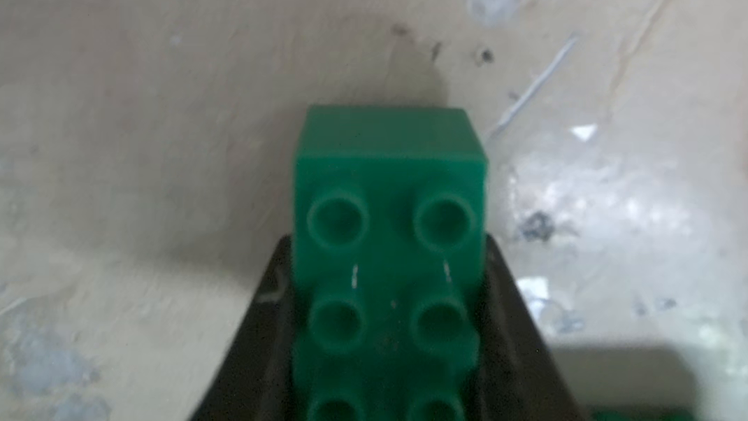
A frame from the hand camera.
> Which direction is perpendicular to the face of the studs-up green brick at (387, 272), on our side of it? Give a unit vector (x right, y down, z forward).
(-0.01, 0.40, -0.92)
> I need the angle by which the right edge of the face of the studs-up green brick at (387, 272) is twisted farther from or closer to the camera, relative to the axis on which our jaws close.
1° closer
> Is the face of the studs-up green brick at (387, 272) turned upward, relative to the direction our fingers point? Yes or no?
Yes
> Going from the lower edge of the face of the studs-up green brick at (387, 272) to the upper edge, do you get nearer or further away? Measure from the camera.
Nearer
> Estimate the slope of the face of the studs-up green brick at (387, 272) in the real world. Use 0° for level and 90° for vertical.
9°
